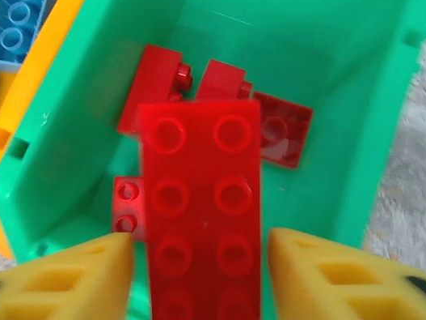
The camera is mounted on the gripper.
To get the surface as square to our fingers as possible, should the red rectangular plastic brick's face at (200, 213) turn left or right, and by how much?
turn it right by 2 degrees

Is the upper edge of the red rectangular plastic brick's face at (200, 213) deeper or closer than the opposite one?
closer

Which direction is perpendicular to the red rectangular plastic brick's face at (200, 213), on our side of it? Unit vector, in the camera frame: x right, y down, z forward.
(0.02, 0.18, -0.98)

